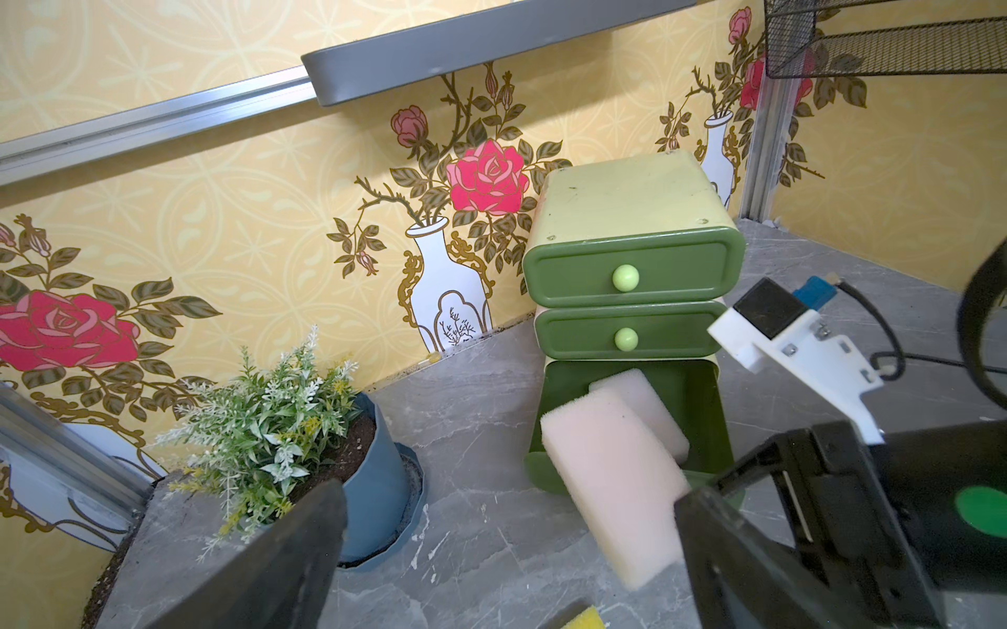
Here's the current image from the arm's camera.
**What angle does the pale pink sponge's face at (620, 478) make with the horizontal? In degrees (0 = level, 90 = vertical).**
11 degrees

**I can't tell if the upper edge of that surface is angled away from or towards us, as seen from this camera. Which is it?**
away

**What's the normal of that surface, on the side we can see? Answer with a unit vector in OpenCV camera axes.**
(-0.16, -0.65, -0.74)

